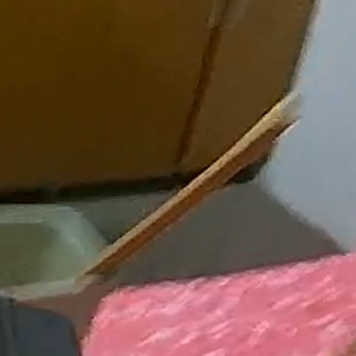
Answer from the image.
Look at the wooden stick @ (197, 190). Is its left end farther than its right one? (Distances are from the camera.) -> Yes.
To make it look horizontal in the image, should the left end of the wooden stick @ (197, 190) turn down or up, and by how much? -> Turn it 40 degrees up.
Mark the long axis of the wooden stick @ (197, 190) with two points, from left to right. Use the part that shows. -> (91, 275) and (299, 101)
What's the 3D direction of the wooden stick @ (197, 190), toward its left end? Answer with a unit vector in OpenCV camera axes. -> (-0.69, 0.58, 0.44)
